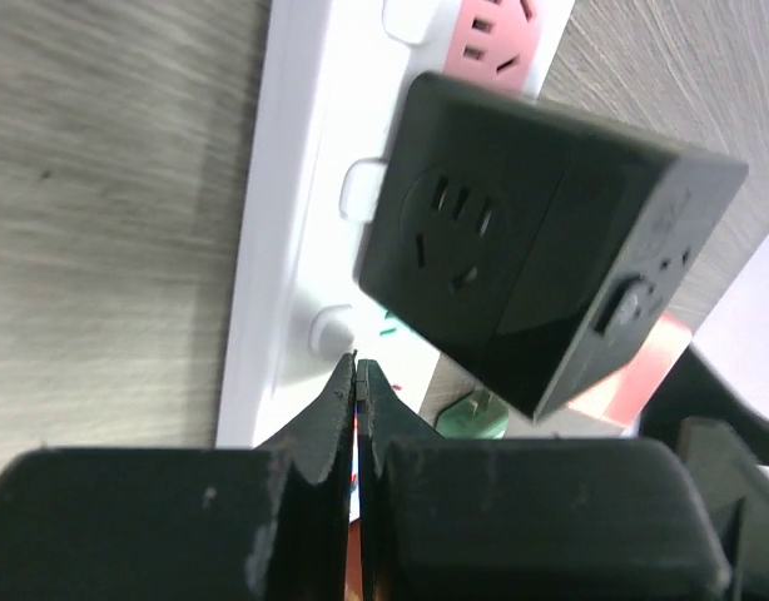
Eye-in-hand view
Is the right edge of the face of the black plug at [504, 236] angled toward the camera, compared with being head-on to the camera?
yes
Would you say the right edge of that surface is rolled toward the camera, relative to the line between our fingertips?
yes
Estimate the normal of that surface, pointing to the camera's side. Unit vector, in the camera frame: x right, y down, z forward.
[-0.72, 0.14, -0.68]
